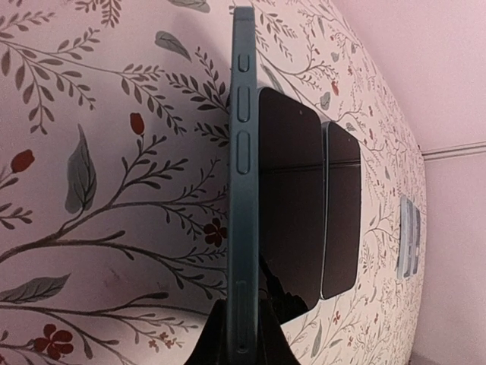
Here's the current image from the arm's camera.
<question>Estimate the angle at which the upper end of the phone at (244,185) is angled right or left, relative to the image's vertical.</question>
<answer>1° right</answer>
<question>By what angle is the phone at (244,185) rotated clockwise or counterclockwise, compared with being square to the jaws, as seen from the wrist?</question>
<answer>1° clockwise</answer>
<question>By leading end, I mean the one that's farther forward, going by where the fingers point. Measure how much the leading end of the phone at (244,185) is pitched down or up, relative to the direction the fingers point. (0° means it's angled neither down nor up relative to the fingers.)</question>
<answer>53° up</answer>
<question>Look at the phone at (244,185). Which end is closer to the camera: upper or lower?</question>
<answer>The lower end</answer>
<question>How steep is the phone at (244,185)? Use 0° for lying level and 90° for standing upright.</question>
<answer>3°</answer>
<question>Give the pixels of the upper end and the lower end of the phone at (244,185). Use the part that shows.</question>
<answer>(245,7) and (241,364)</answer>
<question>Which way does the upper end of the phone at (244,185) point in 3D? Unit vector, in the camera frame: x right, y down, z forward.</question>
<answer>x=0.01, y=-0.98, z=0.19</answer>
